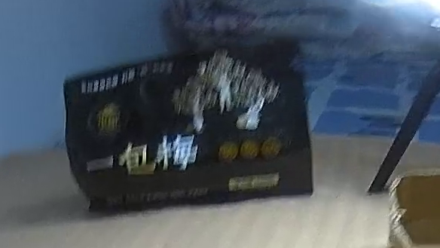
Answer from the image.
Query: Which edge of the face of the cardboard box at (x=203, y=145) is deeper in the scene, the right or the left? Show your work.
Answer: Normal (right, down, forward): (-0.15, -0.06, -0.99)
Result: the left edge
